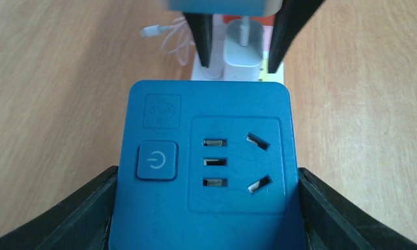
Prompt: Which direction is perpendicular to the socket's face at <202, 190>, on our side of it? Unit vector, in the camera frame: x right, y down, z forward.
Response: [-0.02, -0.23, -0.97]

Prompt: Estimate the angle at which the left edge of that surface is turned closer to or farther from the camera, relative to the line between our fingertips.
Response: Farther by 1 degree

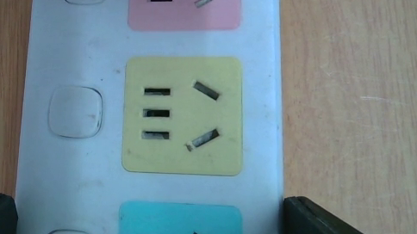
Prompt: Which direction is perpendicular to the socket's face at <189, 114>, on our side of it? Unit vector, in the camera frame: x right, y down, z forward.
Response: [0.07, -0.08, -0.99]

